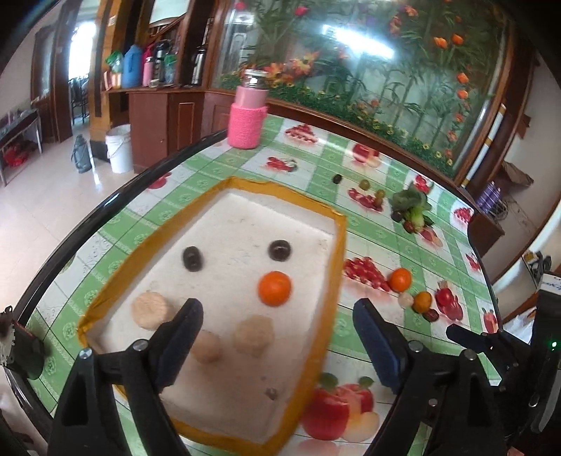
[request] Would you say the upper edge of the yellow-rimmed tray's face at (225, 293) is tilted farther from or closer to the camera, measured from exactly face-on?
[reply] Farther from the camera.
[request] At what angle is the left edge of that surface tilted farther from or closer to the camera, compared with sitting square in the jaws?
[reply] Closer to the camera by 13°.
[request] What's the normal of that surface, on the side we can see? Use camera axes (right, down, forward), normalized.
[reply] x=0.24, y=-0.72, z=-0.66
